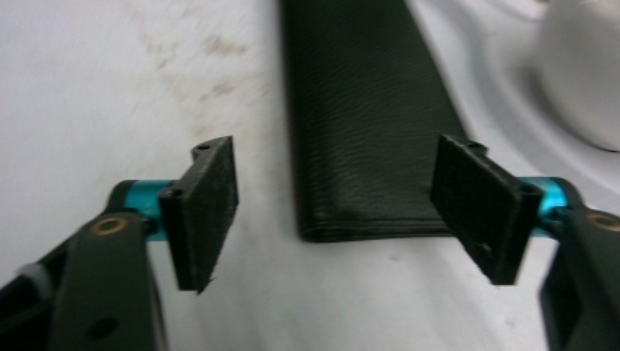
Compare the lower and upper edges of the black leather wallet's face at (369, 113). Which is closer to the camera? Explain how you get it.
Normal (right, down, forward): x=0.23, y=-0.51, z=-0.83
Result: Lower
